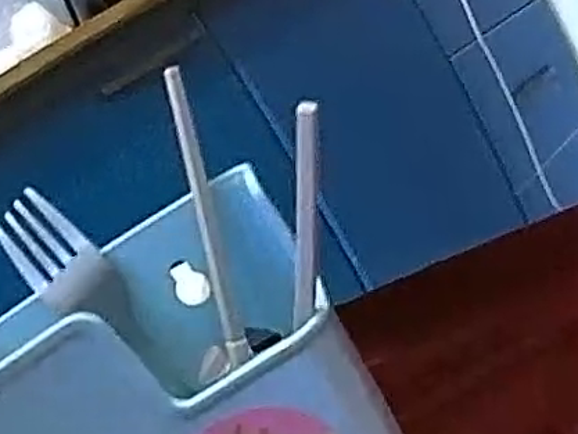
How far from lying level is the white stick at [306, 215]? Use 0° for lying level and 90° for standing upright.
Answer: 54°
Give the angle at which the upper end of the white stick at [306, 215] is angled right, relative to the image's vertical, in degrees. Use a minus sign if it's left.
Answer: 1
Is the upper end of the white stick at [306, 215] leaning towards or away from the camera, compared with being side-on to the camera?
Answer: Towards
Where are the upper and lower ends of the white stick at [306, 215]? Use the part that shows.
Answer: [307, 101] and [305, 329]
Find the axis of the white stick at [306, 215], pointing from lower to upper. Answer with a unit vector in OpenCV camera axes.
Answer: (0.00, -0.83, -0.56)
